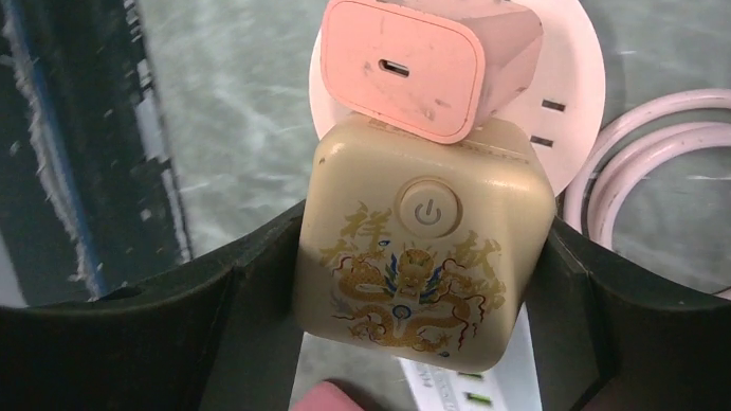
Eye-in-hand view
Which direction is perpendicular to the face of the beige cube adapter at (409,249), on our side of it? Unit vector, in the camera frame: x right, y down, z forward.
(-0.23, 0.34, -0.91)

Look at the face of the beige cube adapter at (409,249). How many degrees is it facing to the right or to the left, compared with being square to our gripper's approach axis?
left by 5°

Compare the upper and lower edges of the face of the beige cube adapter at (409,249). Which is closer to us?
upper

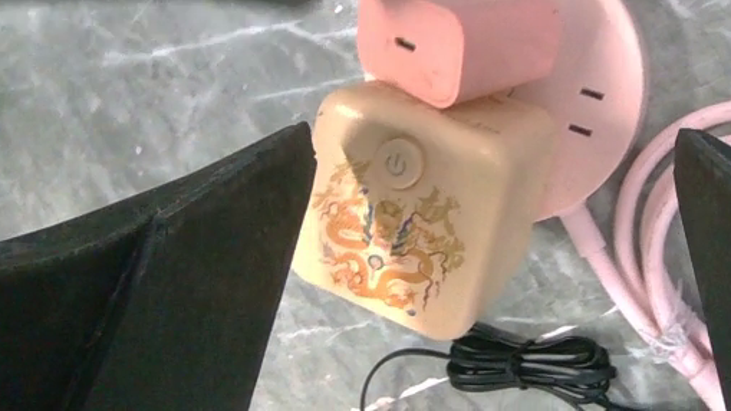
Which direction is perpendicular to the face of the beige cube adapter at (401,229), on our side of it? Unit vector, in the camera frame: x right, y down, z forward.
(-0.47, 0.26, -0.84)

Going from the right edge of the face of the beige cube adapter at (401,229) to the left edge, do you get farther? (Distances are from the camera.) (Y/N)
Y

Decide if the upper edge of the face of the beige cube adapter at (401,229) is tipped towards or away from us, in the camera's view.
towards

